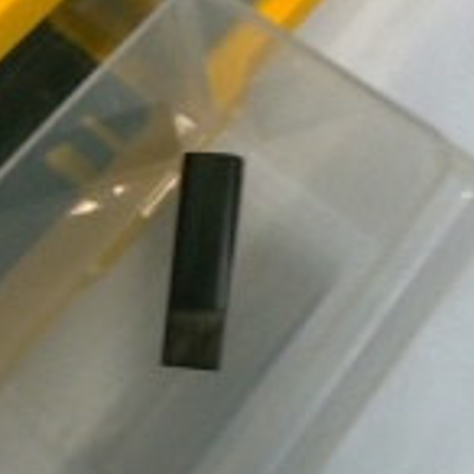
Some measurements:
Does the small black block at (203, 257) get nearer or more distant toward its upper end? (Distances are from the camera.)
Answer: More distant.
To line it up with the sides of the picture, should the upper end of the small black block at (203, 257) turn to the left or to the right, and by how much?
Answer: Turn it left by 6 deg.
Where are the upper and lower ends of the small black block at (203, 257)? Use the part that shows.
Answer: (213, 151) and (192, 369)
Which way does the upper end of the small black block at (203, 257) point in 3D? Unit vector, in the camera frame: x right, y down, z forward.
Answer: (0.08, -0.98, 0.18)
